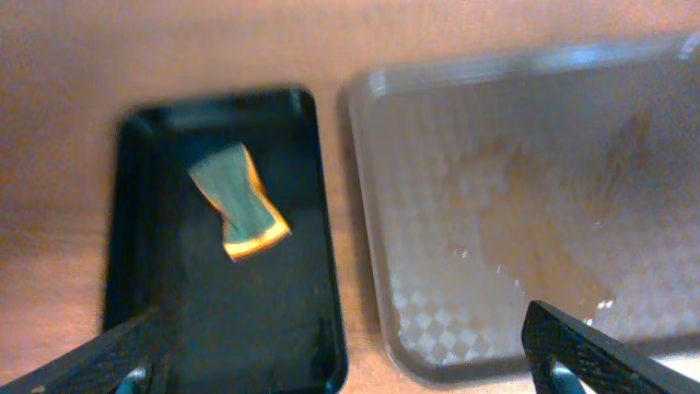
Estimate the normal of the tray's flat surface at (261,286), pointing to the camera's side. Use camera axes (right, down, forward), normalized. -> x=-0.03, y=-0.32, z=-0.95
